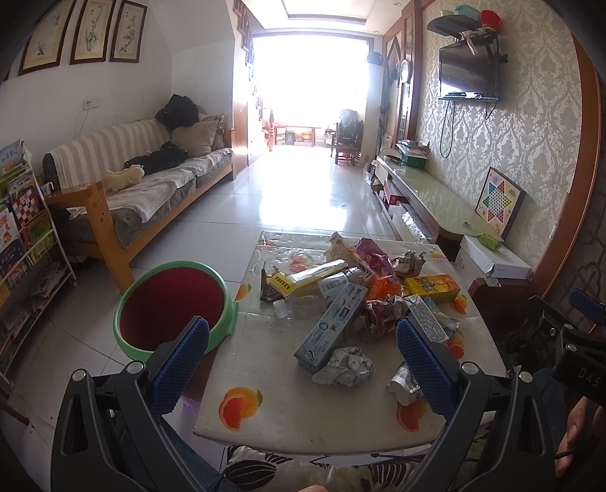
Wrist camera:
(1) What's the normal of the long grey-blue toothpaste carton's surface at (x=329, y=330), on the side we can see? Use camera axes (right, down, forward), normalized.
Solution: [-0.11, -0.71, -0.69]
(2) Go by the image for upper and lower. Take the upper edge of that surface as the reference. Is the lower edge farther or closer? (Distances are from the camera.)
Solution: Closer
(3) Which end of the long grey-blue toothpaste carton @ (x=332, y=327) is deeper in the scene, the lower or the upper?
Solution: The upper end
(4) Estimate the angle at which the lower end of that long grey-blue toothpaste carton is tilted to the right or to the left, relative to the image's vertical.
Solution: To the left by 33°
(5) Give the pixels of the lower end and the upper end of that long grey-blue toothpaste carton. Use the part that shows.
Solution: (x=304, y=368) and (x=359, y=283)
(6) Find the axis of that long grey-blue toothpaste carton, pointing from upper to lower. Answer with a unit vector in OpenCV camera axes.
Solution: [-0.55, 0.63, -0.55]
